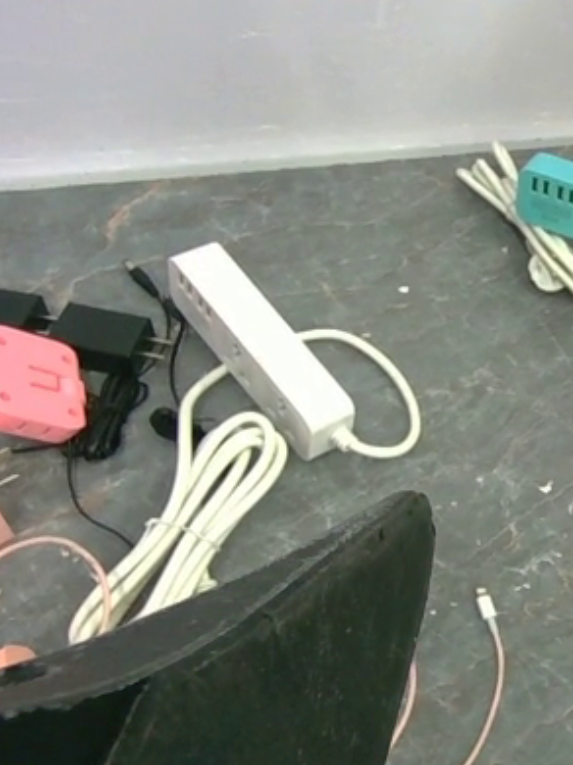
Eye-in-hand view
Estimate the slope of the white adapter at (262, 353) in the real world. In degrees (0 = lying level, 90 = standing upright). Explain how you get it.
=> Ends: lower (338, 444); upper (179, 254)
Axis, upper to lower (right, down, forward): [0.54, 0.71, -0.46]
Up: [-0.04, -0.59, -0.80]
Result: 4 deg
